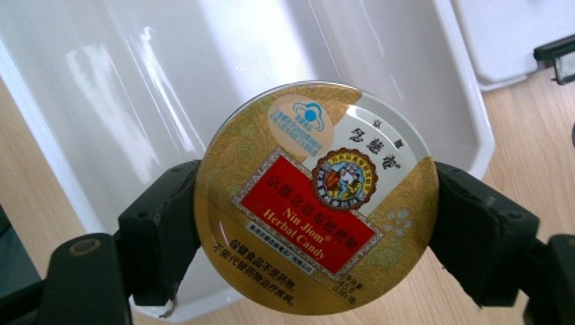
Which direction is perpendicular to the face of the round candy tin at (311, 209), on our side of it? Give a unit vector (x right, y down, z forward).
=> [0.03, 0.20, -0.98]
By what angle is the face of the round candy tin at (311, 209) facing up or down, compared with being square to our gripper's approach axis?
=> 6 degrees up.
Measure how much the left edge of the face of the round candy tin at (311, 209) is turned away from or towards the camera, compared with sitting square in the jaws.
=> 1 degree towards.
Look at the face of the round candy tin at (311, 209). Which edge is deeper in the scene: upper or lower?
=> Lower.
